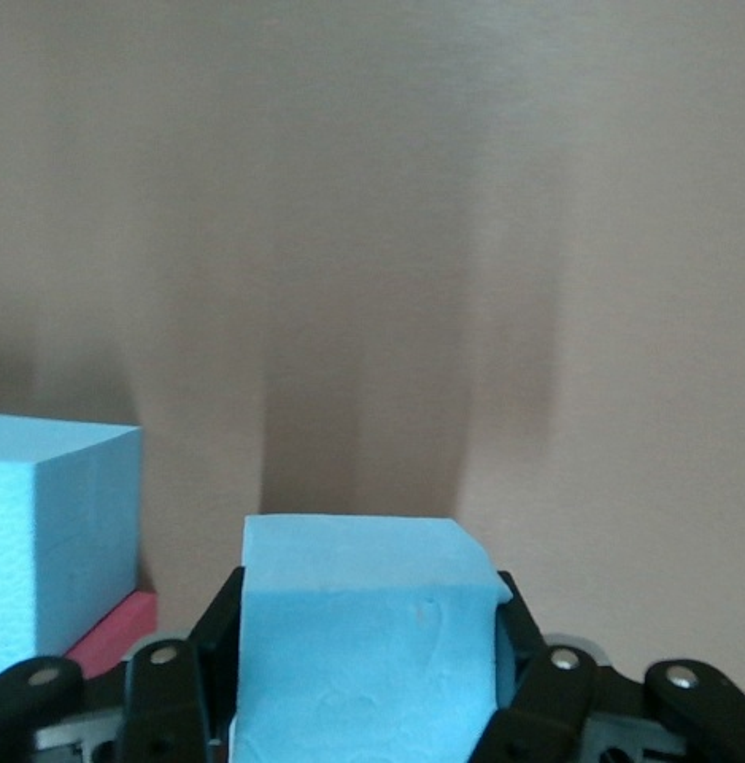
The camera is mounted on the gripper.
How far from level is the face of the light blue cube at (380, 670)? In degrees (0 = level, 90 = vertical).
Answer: 18°
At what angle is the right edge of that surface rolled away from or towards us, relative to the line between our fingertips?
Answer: Away from us by 15°
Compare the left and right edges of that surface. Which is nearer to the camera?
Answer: The left edge
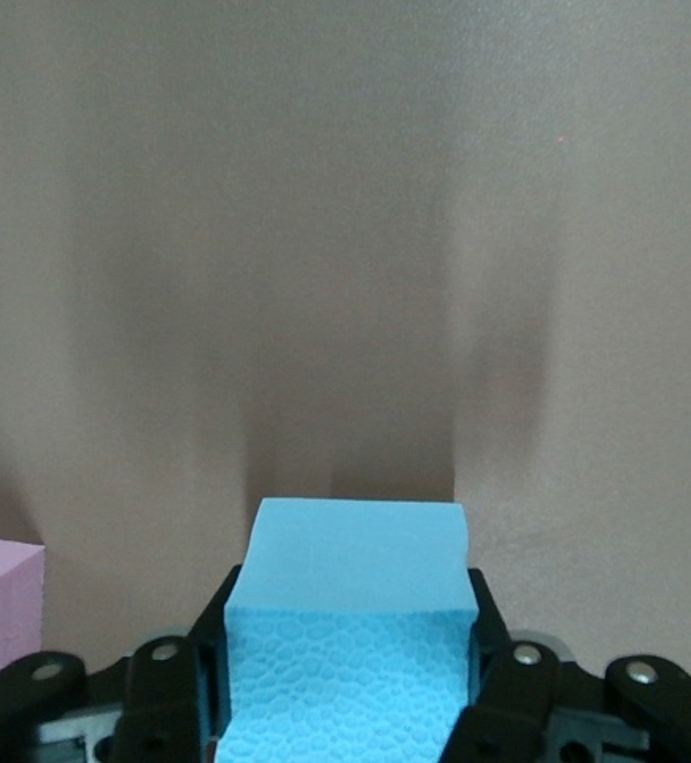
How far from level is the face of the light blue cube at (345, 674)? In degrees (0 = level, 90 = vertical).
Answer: 4°
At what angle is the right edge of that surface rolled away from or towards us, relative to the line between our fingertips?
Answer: Away from us by 3°
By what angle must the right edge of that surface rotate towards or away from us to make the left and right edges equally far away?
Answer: Turn it away from us by 2°
